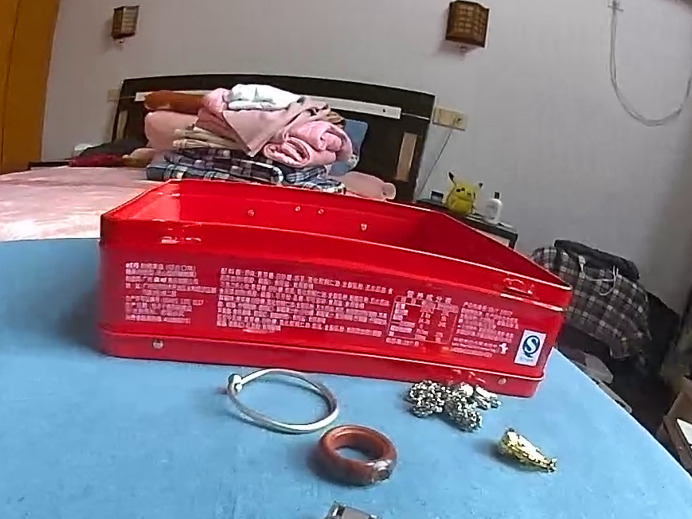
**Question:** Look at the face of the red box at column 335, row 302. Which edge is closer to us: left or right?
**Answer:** the left edge

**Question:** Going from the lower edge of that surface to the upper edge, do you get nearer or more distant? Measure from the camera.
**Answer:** nearer

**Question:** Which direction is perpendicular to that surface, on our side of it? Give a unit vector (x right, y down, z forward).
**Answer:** [0.17, 0.23, -0.96]

